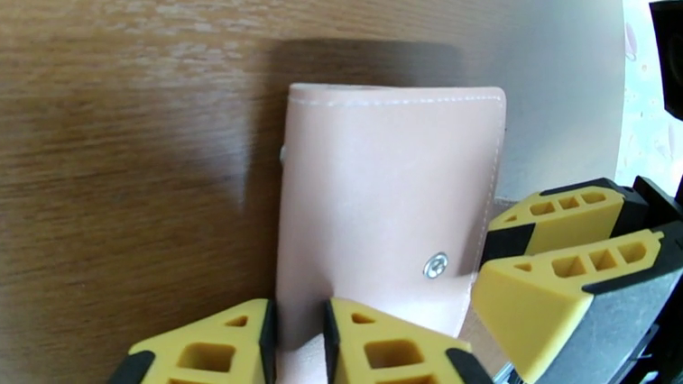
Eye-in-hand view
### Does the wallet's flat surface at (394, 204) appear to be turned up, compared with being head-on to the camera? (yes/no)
No

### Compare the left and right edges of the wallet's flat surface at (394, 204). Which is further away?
Right

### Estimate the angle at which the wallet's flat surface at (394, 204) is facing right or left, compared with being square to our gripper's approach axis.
Right by 27°

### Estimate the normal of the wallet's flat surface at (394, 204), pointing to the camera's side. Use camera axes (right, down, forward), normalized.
(0.53, 0.32, -0.79)

